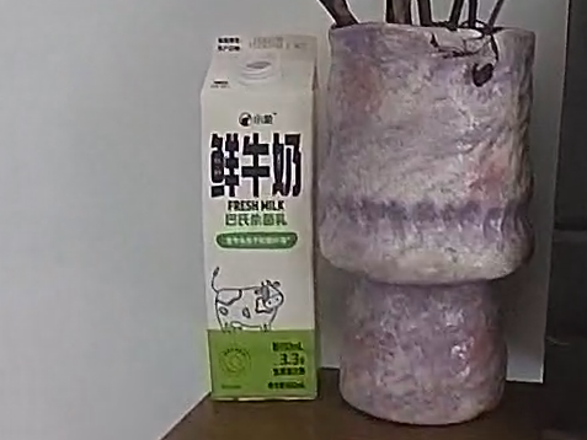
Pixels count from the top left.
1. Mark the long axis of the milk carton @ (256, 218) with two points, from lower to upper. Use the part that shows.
(269, 400) and (253, 36)
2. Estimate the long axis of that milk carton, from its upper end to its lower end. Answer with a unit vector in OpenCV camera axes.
(0.04, 0.99, 0.17)
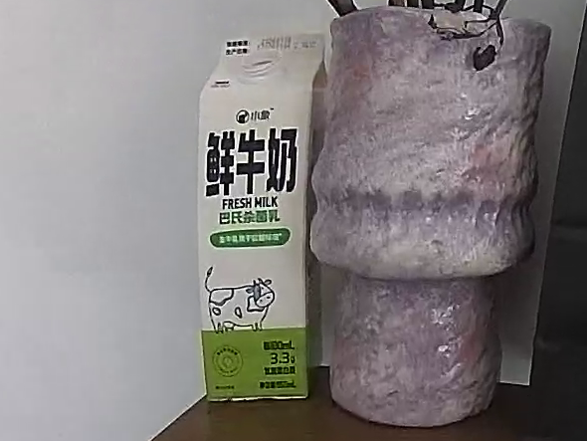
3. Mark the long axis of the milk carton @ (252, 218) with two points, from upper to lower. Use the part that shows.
(260, 36) and (262, 400)
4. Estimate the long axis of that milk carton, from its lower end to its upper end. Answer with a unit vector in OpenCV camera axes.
(-0.04, -0.99, -0.12)
